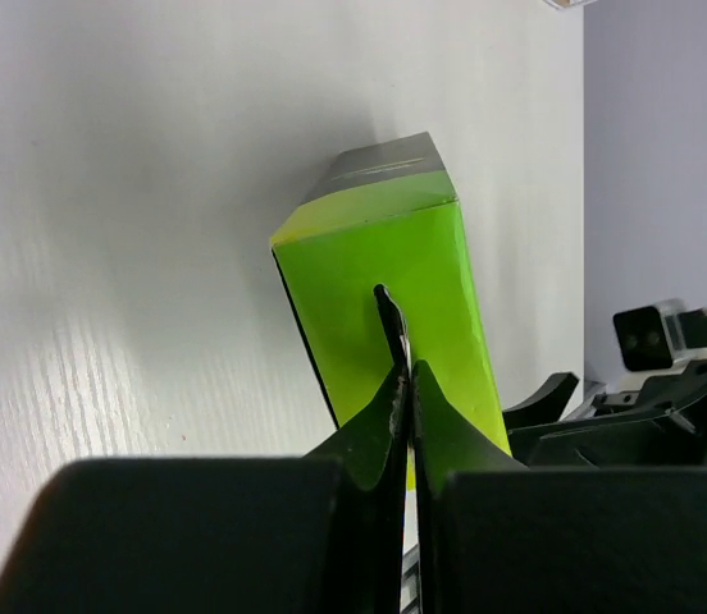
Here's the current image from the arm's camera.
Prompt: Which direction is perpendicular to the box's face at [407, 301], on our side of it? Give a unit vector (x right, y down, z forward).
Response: x=-0.02, y=0.38, z=-0.93

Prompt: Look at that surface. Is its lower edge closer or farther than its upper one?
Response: Farther

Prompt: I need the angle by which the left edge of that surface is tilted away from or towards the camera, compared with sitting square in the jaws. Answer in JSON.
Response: {"direction": "towards", "degrees": 5}

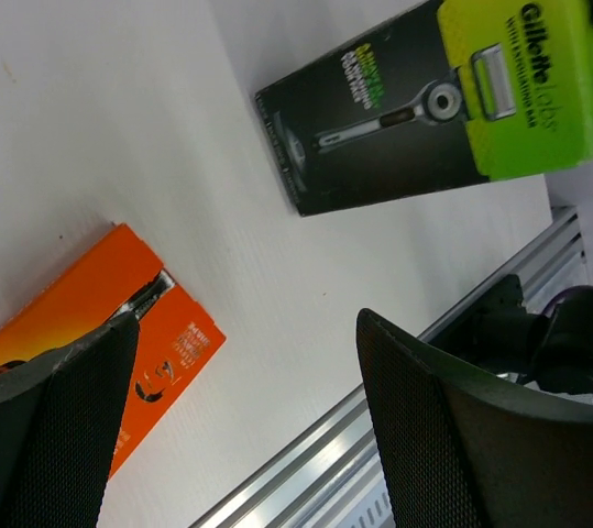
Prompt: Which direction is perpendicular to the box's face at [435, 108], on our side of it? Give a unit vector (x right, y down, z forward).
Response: x=-0.56, y=0.51, z=-0.65

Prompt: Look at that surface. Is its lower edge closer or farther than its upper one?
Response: Farther

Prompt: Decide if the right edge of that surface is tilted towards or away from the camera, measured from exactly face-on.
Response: Towards

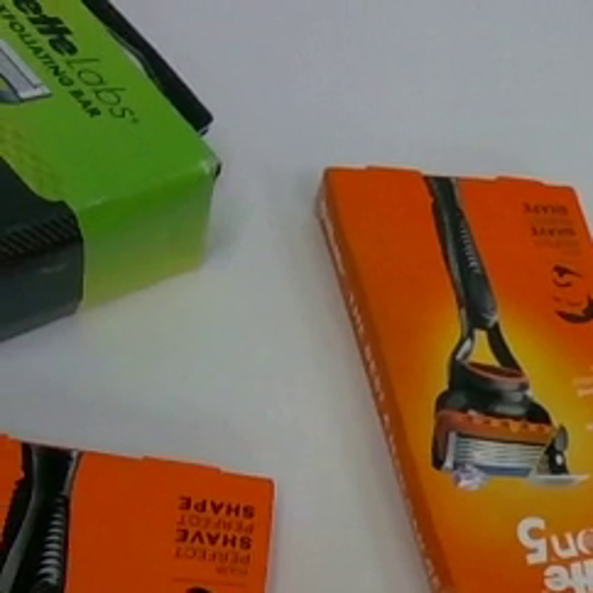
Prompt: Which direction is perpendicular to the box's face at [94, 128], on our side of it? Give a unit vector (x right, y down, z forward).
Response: x=0.23, y=-0.53, z=-0.82

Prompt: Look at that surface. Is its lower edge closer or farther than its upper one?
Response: Closer

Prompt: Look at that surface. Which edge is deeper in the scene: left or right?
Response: The right edge

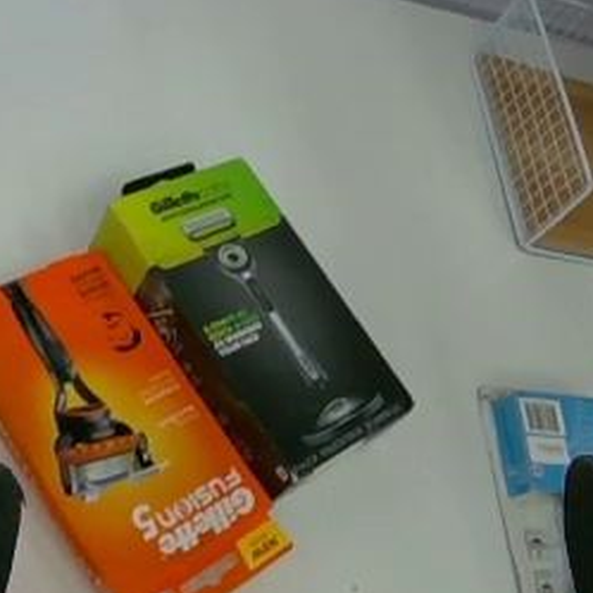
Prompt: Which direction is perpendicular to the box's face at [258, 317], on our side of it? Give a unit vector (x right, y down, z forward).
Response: x=0.40, y=-0.50, z=-0.77

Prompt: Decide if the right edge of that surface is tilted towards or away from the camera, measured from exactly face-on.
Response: Away

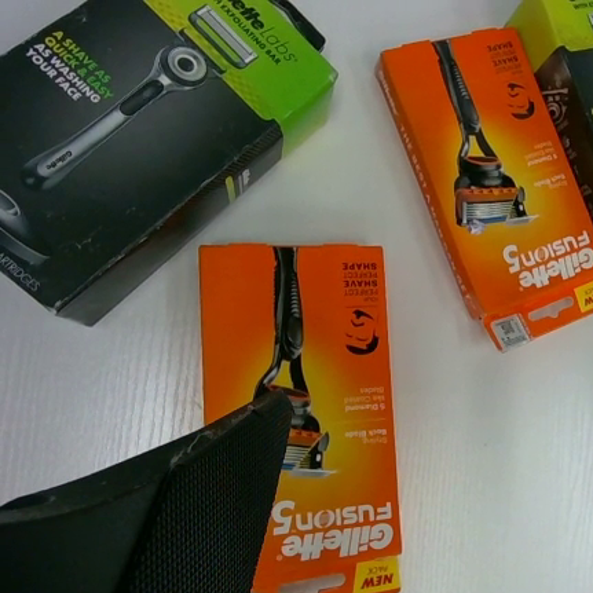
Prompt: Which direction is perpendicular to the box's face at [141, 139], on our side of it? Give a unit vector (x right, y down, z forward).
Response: x=0.07, y=-0.16, z=-0.98

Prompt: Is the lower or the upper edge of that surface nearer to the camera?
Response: The lower edge

